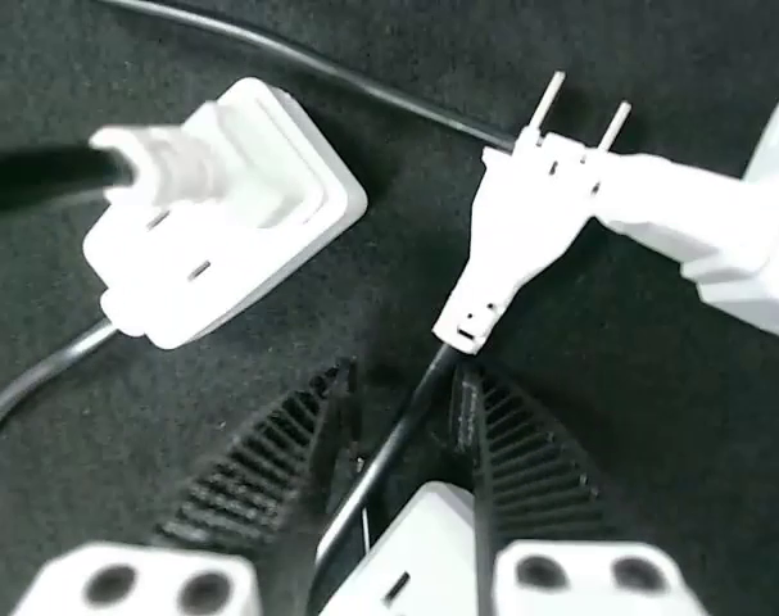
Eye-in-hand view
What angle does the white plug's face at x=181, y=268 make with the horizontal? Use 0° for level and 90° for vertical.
5 degrees
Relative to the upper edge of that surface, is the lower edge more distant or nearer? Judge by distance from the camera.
more distant
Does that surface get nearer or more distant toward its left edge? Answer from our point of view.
more distant
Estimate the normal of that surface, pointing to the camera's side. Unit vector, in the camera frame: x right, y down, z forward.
x=-0.19, y=0.23, z=-0.95
